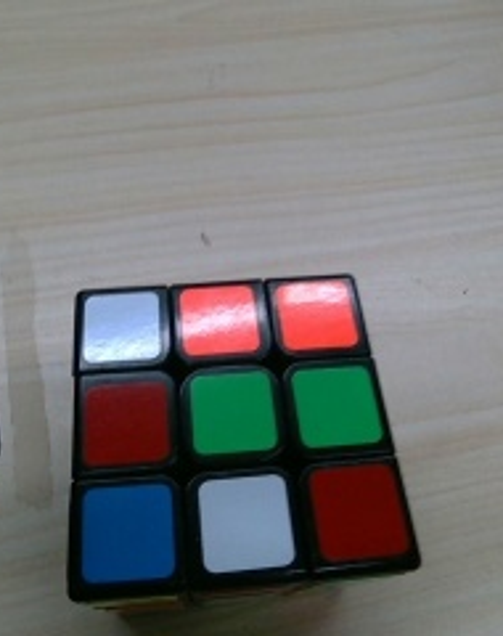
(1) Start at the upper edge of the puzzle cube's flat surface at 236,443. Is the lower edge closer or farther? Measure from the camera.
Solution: Closer.
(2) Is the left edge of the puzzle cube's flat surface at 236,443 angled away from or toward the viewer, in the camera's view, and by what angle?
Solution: Toward by 2°.
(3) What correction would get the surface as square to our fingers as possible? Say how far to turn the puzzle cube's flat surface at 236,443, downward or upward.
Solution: Turn it down by 45°.
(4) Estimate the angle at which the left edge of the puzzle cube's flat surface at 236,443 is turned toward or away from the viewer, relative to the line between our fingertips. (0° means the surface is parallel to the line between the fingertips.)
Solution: Toward by 1°.
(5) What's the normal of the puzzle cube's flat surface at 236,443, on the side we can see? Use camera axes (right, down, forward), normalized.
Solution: [0.06, -0.47, -0.88]
